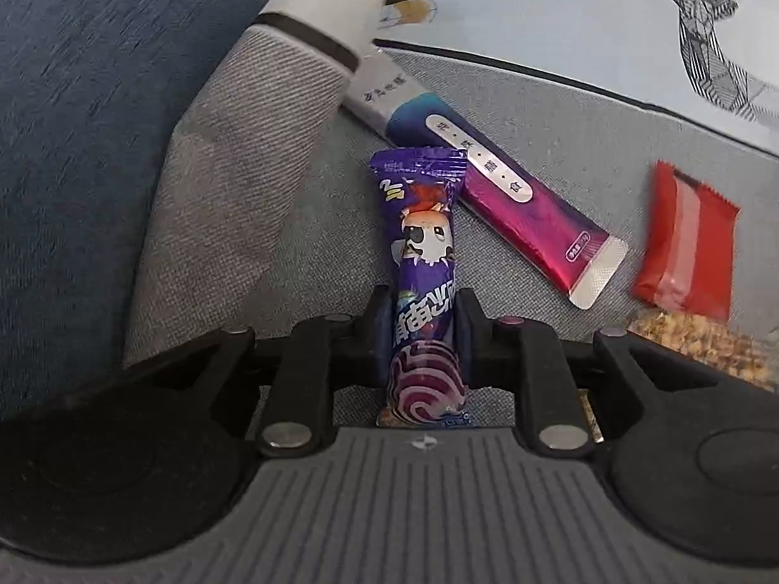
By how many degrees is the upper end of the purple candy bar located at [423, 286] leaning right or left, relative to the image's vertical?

5 degrees left.

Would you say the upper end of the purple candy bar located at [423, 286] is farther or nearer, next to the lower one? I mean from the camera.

Farther.

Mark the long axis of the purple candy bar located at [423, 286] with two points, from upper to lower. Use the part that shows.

[412, 146] and [435, 424]

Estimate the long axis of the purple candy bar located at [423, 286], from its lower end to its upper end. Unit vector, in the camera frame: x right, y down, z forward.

x=-0.05, y=-0.97, z=0.24

